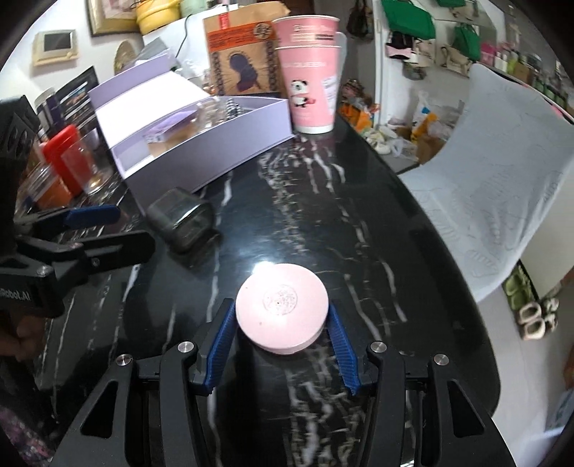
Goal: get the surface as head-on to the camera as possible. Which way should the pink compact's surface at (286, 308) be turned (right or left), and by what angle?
Turn it 7° right

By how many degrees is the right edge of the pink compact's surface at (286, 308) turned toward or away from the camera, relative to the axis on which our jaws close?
7° toward the camera

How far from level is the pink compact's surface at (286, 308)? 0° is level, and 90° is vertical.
1°

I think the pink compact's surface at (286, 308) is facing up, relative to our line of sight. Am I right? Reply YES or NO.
YES

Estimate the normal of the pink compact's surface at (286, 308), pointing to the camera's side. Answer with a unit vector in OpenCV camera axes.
(-0.11, -0.66, -0.74)

